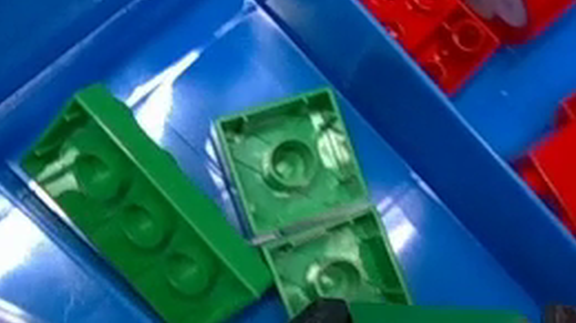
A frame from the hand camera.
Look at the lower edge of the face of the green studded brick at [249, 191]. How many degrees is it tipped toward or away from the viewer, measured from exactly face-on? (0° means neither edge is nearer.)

Toward by 5 deg.

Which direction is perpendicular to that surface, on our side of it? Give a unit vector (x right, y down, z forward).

[0.02, -0.12, -0.99]

